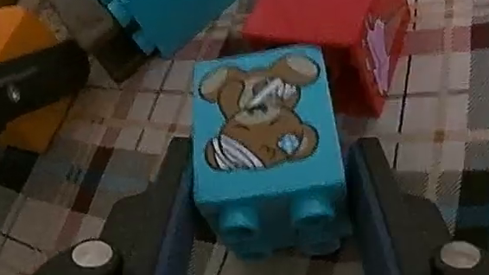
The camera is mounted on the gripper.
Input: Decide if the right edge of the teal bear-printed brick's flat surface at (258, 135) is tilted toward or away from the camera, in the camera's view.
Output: toward
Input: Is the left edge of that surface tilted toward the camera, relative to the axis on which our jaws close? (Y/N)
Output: N
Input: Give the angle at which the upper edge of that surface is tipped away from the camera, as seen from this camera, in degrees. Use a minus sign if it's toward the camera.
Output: 31
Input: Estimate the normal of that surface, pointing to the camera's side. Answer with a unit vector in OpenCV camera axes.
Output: [-0.23, -0.51, -0.83]
